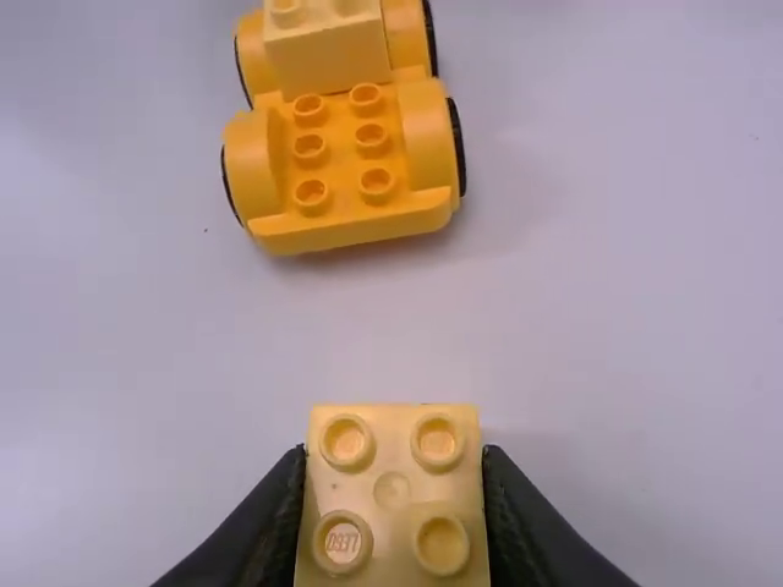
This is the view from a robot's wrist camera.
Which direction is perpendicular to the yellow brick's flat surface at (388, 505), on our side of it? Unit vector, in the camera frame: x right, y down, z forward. [-0.08, -0.48, -0.88]
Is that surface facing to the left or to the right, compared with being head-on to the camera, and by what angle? 5 deg to the left
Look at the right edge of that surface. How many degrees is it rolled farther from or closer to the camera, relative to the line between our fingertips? 4 deg closer to the camera
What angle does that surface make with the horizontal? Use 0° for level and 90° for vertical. 3 deg
